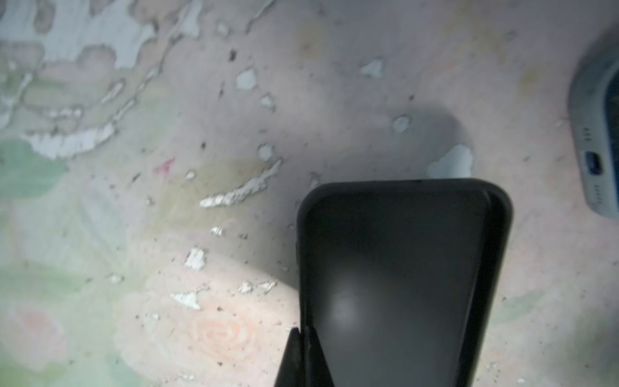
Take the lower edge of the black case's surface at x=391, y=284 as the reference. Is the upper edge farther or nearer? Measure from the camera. nearer
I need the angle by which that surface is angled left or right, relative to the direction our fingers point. 3 degrees right
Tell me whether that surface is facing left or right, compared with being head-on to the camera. right
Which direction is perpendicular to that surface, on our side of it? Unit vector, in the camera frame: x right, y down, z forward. (0.10, 0.25, -0.96)
